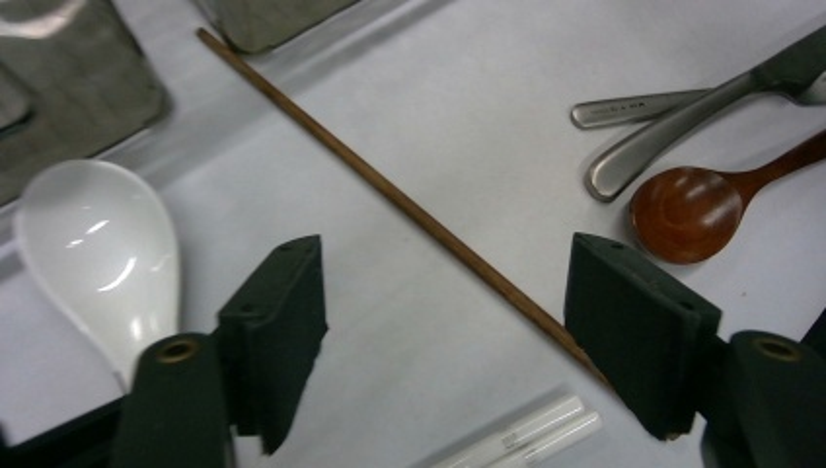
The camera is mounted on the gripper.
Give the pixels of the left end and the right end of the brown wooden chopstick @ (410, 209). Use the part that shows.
(197, 30) and (613, 379)
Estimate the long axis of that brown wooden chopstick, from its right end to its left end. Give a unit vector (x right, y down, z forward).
[-0.76, -0.64, 0.04]
